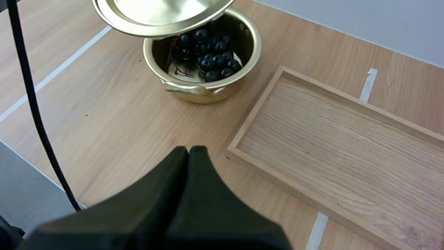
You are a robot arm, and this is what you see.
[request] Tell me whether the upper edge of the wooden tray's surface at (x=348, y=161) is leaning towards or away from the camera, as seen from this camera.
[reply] Away from the camera.
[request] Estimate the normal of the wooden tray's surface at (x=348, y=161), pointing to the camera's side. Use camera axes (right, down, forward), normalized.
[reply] [-0.01, -0.46, -0.89]
